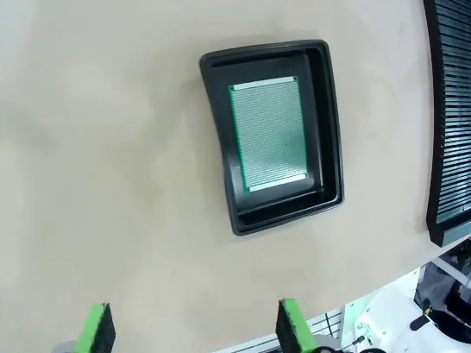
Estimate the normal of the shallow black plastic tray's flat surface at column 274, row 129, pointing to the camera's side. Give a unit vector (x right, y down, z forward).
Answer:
[0.28, 0.26, -0.93]
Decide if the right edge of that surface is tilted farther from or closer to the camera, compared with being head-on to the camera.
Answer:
Farther from the camera.
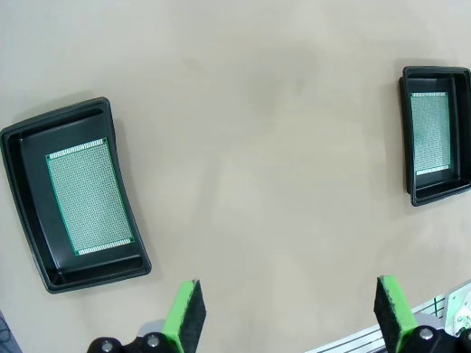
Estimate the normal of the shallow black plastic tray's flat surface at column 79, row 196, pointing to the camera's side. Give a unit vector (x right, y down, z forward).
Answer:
[0.18, 0.16, -0.97]
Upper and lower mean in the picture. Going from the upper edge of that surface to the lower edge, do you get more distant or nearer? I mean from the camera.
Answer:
More distant.
